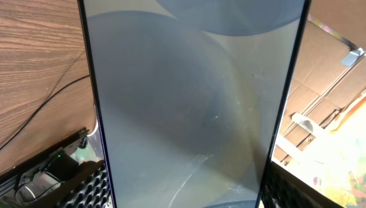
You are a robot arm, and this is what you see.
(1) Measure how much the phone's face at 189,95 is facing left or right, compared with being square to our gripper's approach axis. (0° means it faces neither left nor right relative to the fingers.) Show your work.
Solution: Normal (right, down, forward): [0.00, 0.35, -0.94]
Fingers: [0.00, -0.44, 0.90]
Result: 0 deg.
